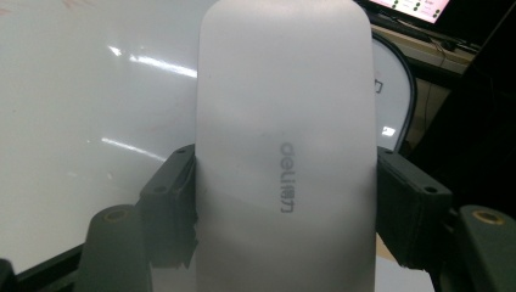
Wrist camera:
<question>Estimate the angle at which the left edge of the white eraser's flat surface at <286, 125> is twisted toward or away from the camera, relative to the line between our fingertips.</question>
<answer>away by 2°</answer>
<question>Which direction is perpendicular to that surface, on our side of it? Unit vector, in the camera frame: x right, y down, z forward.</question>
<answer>x=-0.03, y=-0.07, z=-1.00</answer>
